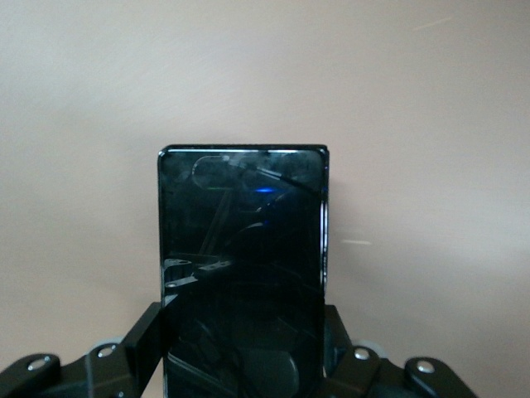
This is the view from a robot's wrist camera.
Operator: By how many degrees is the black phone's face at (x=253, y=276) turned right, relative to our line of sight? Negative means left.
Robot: -7
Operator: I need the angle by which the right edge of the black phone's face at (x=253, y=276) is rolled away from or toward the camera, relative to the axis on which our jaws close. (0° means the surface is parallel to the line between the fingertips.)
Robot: 5 deg toward
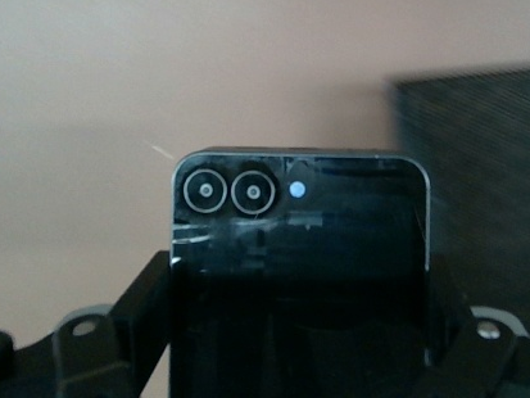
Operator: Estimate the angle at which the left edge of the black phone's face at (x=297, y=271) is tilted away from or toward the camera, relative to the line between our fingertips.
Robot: 1 deg away
